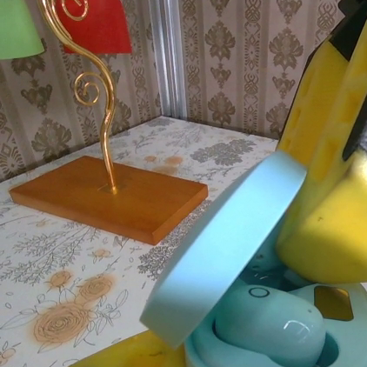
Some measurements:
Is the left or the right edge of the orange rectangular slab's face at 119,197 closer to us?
The right edge
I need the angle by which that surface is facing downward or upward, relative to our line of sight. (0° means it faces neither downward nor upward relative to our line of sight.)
Upward by 58 degrees
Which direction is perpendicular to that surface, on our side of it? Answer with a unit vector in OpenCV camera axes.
[-0.09, -0.86, -0.50]
